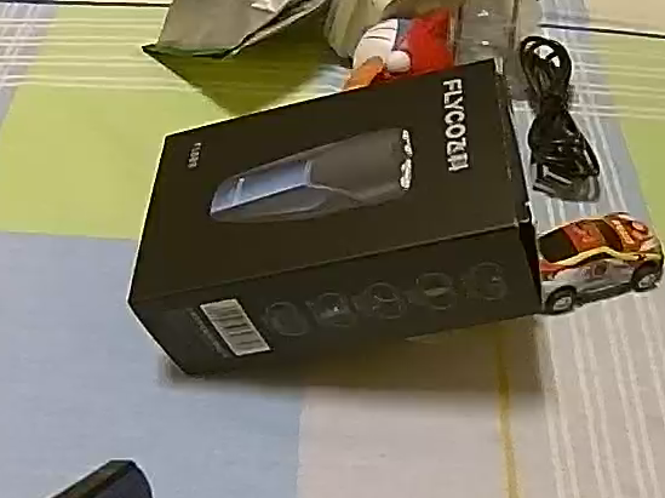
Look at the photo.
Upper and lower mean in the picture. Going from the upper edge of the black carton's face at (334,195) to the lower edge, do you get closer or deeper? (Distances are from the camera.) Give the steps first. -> Normal (right, down, forward): (-0.35, -0.59, -0.73)
Result: Closer.
